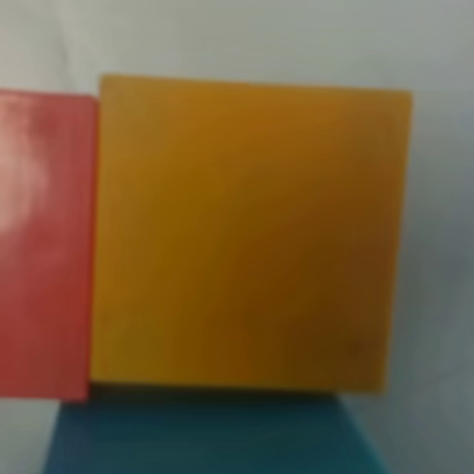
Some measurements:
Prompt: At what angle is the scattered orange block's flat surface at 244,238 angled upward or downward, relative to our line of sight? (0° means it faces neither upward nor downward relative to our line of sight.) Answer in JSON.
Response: {"direction": "down", "degrees": 5}

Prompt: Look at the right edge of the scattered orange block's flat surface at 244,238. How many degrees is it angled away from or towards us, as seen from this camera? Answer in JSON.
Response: {"direction": "away", "degrees": 9}

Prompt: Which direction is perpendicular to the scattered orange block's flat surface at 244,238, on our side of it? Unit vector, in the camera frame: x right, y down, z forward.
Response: x=0.15, y=0.09, z=-0.98

